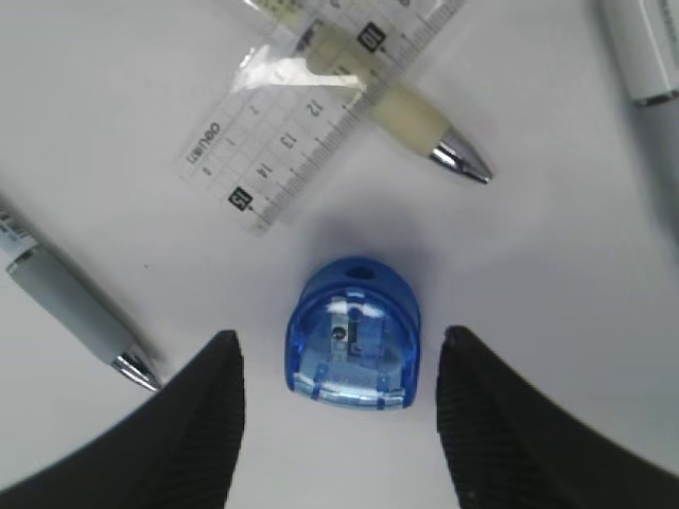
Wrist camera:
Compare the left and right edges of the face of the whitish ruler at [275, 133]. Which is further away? left
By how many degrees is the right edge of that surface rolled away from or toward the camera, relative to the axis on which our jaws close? 9° toward
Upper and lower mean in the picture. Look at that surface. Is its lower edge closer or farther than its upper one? farther
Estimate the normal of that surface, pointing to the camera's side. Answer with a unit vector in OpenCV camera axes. [-0.13, 0.36, -0.92]
